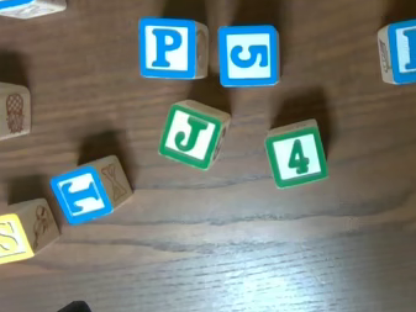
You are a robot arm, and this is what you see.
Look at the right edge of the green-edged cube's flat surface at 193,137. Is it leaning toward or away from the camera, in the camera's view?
Toward

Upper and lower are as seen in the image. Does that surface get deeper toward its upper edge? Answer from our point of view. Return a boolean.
False

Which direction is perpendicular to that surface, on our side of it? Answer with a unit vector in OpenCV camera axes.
x=-0.23, y=0.20, z=-0.95

